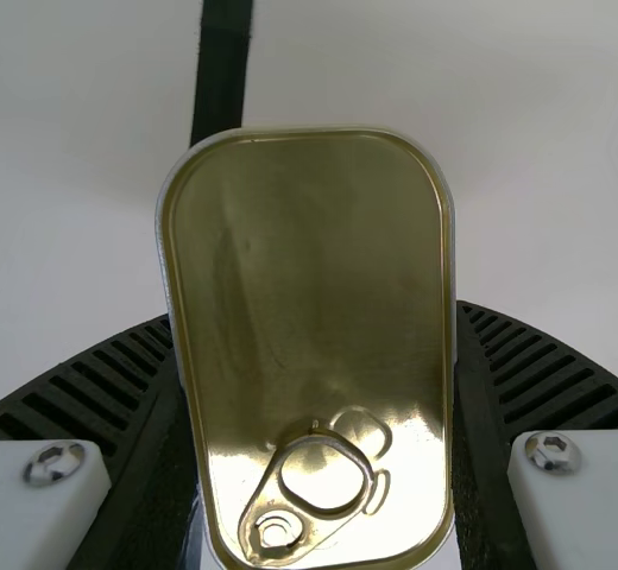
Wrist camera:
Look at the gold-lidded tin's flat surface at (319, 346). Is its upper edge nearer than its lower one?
yes
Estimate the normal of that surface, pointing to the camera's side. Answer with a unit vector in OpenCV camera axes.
[-0.01, 0.11, -0.99]
